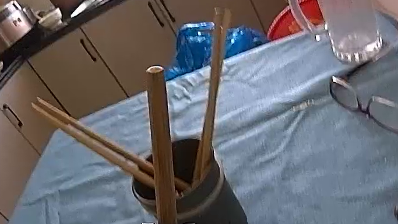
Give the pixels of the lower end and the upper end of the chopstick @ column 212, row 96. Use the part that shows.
column 200, row 184 and column 222, row 8
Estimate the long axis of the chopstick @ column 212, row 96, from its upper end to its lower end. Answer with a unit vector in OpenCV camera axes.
[-0.11, 0.94, 0.31]
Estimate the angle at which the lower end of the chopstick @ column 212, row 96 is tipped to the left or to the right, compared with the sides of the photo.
left by 7°
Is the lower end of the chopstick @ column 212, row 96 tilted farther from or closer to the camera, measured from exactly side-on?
farther
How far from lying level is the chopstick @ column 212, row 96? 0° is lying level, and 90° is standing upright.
55°
